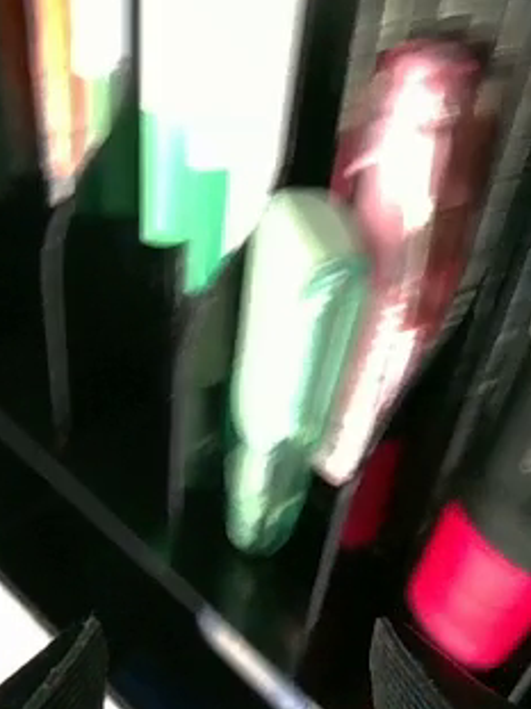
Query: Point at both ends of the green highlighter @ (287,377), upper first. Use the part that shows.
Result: (319,190) and (256,554)
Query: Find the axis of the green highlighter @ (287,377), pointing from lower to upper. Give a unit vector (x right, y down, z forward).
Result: (0.11, -0.77, -0.63)
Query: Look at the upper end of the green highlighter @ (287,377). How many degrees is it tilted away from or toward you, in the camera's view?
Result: Toward me by 42 deg
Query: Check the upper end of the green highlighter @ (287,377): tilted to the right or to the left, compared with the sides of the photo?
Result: To the right
